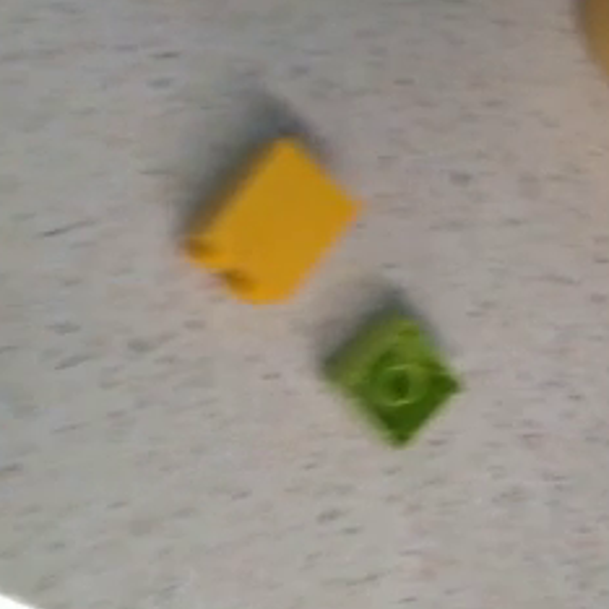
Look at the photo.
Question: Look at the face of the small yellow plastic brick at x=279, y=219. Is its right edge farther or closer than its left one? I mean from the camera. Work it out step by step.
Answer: Normal (right, down, forward): [0.34, 0.14, -0.93]
Result: Farther

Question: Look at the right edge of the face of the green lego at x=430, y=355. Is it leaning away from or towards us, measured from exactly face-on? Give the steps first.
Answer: Normal (right, down, forward): [0.25, 0.13, -0.96]
Result: Away

